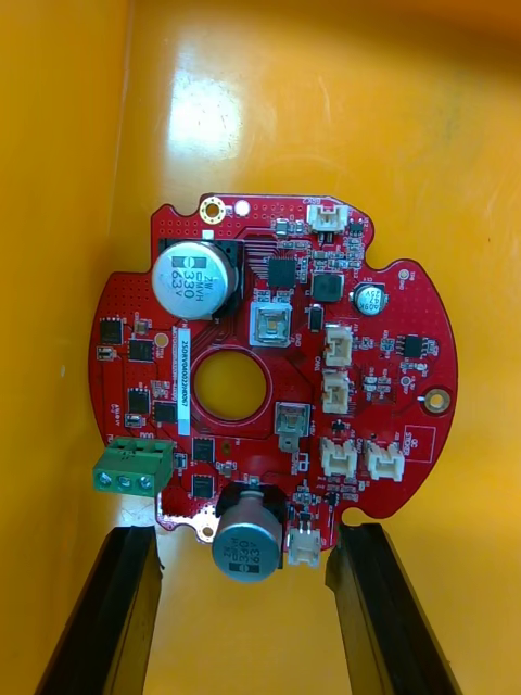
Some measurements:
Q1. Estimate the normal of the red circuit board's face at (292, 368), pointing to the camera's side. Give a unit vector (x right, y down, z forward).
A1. x=-0.10, y=0.22, z=-0.97

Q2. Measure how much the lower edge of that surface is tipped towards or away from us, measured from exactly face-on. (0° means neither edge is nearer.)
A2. Away from us by 16 degrees.

